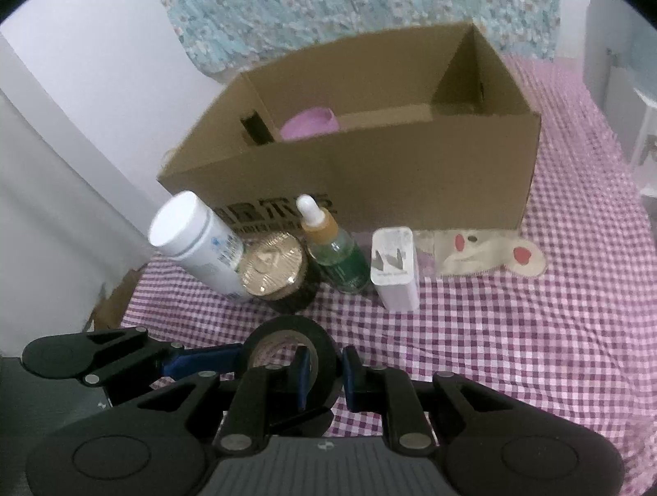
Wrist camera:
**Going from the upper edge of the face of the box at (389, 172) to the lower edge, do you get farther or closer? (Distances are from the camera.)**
farther

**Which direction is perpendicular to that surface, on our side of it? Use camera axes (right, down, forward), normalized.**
x=-0.18, y=0.86, z=-0.48

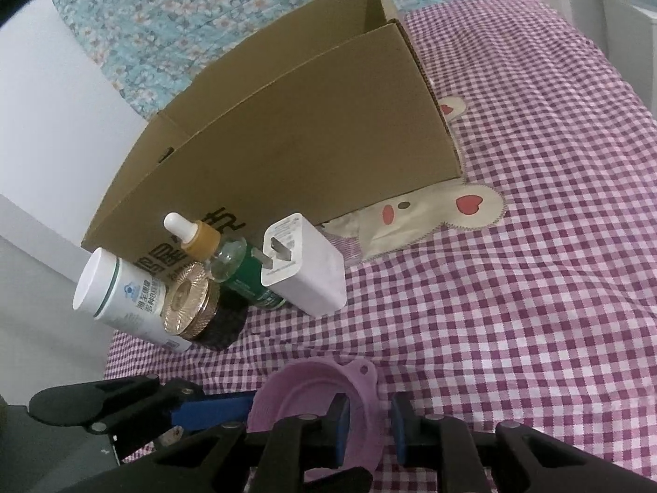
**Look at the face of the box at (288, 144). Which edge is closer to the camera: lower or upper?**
upper

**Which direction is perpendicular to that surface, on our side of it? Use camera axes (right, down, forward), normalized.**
x=-0.01, y=0.81, z=-0.58

